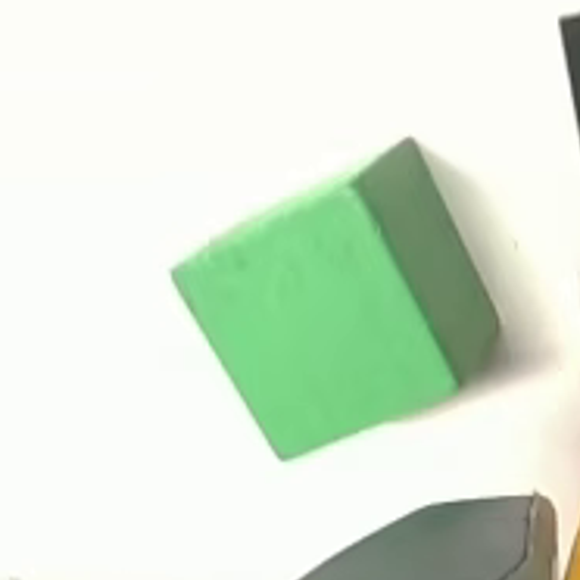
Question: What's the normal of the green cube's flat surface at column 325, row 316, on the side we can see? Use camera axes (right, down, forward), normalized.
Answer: x=-0.30, y=0.27, z=-0.91

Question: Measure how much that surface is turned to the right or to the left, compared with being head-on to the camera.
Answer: 17 degrees to the left

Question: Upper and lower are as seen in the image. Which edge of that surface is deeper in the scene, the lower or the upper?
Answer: the lower edge

